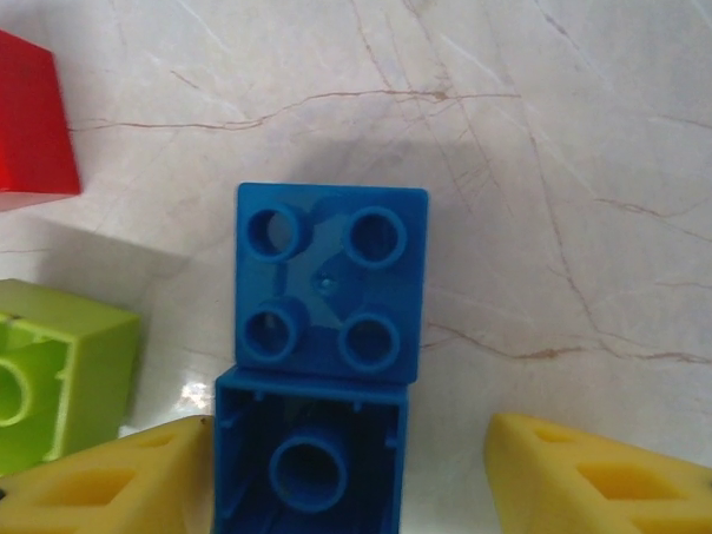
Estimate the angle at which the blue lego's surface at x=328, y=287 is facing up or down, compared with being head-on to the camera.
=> 9 deg down
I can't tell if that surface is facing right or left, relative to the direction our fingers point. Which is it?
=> left
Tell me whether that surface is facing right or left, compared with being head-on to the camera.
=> left
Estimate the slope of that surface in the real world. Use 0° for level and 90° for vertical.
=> 1 deg
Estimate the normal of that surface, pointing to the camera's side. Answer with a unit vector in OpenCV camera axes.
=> (-0.15, 0.11, -0.98)
